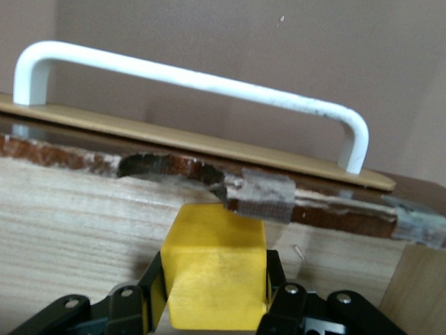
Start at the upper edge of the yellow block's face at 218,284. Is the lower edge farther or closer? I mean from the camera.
Farther.
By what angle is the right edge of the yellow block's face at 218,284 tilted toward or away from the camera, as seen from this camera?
Toward the camera by 7 degrees.
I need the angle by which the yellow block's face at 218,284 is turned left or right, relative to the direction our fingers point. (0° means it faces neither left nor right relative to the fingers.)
Left by 3 degrees.
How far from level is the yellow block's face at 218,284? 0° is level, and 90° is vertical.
6 degrees.
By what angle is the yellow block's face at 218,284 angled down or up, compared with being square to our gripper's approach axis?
Down by 7 degrees.
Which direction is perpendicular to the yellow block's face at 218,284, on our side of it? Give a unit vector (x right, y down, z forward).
(-0.08, 0.26, -0.96)
